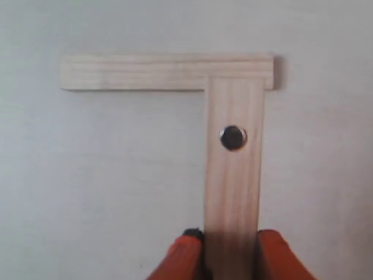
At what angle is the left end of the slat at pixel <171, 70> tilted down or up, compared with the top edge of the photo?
3 deg down
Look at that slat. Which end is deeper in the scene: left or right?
Left
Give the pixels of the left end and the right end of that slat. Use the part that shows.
<60, 76> and <273, 65>
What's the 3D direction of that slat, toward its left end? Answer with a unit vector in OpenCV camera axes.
[-0.99, 0.05, 0.16]
